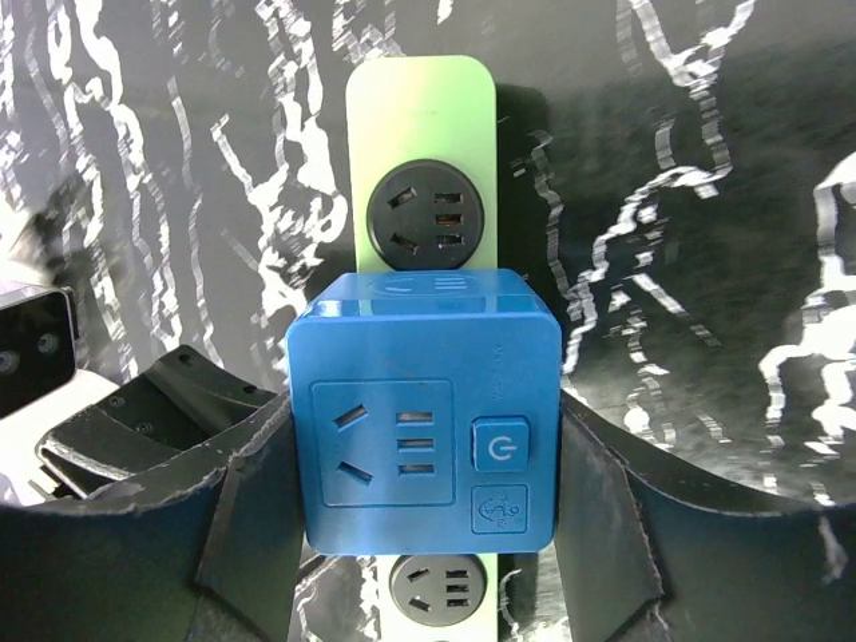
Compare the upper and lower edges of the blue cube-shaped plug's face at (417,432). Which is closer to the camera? Upper.
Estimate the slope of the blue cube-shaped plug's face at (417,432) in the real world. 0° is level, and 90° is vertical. 28 degrees.
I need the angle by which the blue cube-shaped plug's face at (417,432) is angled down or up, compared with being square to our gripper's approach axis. Up by 36 degrees.
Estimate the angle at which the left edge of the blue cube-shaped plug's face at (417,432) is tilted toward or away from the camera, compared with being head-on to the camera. Away by 5 degrees.
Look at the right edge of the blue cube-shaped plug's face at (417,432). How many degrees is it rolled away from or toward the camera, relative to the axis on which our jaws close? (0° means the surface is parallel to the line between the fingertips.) Toward by 2 degrees.
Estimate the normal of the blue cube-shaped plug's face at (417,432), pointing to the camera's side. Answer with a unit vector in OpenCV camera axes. (-0.06, 0.22, -0.97)
